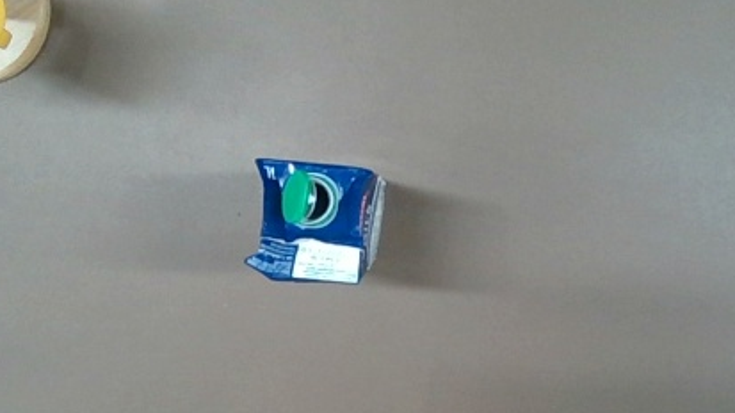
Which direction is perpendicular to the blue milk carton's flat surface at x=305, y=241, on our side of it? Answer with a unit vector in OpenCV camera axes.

x=-0.01, y=-0.19, z=-0.98

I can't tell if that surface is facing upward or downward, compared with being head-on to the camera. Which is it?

Up

